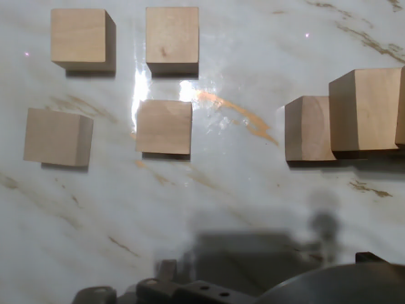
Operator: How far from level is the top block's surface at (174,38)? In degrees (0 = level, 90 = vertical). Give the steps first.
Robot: Normal (right, down, forward): (0.00, -0.01, -1.00)
Up: (0.02, -0.01, -1.00)
Result: 1 degree
